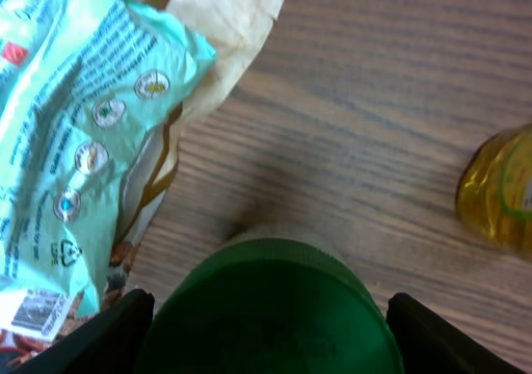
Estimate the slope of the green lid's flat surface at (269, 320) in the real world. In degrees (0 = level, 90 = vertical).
2°
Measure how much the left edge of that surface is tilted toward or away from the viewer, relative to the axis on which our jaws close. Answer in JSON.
{"direction": "none", "degrees": 0}
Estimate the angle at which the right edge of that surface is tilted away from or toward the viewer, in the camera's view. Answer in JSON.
{"direction": "toward", "degrees": 1}
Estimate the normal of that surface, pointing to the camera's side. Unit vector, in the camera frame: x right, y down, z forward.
(-0.03, -0.03, -1.00)
